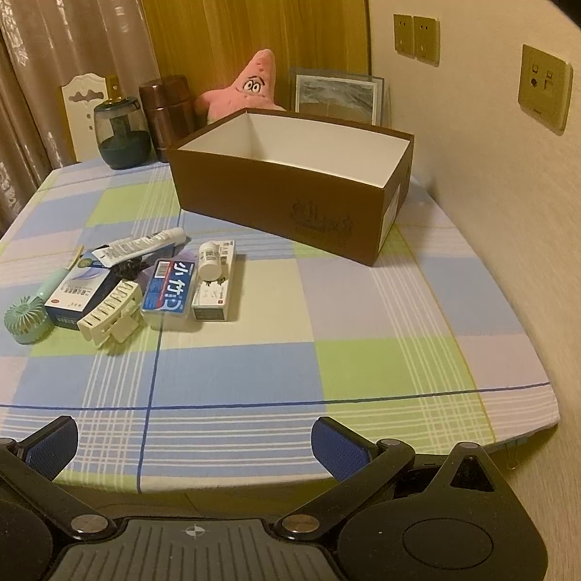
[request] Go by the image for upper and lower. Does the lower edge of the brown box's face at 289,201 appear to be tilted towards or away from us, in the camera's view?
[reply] Away.
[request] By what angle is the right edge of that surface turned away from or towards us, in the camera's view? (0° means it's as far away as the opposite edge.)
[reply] Towards by 31°.
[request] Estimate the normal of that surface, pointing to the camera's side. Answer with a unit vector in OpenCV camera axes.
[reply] (-0.47, 0.62, -0.63)
